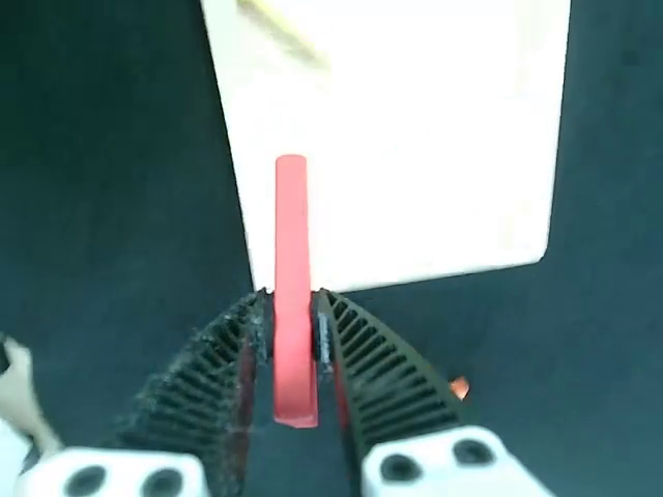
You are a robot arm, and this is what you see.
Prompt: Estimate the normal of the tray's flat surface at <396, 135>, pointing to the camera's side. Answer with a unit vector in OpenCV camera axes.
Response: [0.14, 0.42, -0.90]

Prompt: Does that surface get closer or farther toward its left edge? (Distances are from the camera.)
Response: Closer.

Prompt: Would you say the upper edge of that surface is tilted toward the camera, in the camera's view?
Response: Yes.

